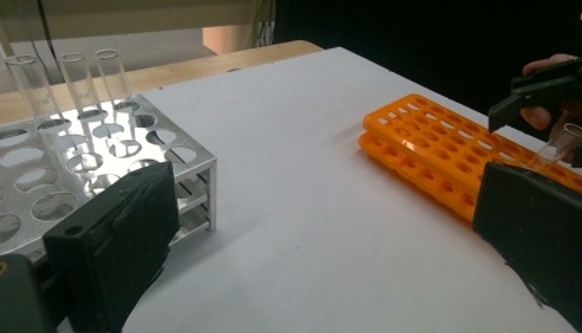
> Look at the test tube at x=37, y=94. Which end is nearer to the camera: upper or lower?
The upper end
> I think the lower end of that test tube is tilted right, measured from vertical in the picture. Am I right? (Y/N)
Y
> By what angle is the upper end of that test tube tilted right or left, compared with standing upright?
Left by 1°
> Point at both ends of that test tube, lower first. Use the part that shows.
x=54, y=130 and x=18, y=54
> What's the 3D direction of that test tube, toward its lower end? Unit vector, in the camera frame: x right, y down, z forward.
x=-0.20, y=0.68, z=0.70
